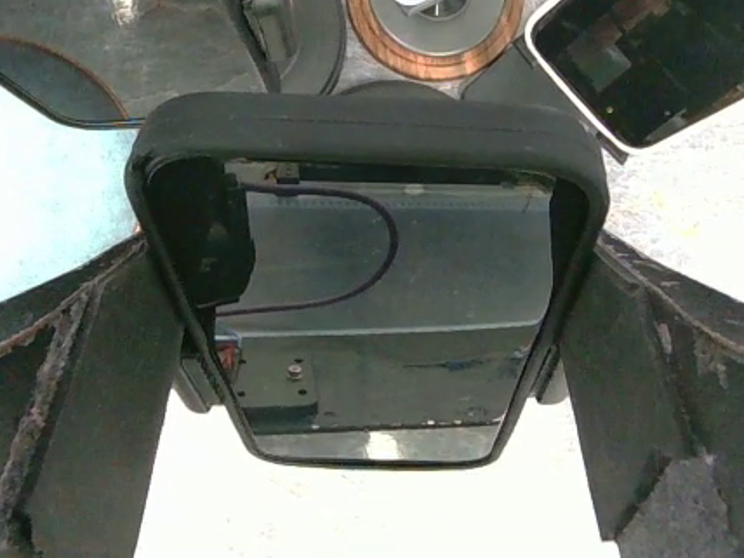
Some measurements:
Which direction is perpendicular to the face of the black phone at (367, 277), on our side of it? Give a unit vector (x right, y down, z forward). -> [-0.03, 0.86, -0.51]
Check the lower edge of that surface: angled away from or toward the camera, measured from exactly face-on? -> Away from the camera.
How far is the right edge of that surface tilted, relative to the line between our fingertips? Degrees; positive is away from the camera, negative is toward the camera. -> -1
